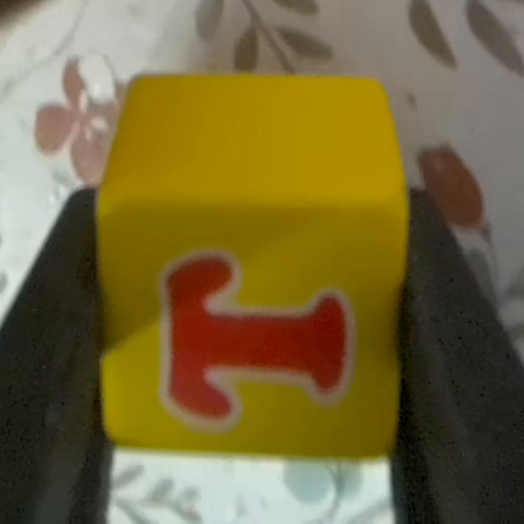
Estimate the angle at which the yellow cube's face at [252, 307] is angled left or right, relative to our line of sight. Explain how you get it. Normal (right, down, forward): (-0.02, 0.62, -0.78)
Result: 2° left
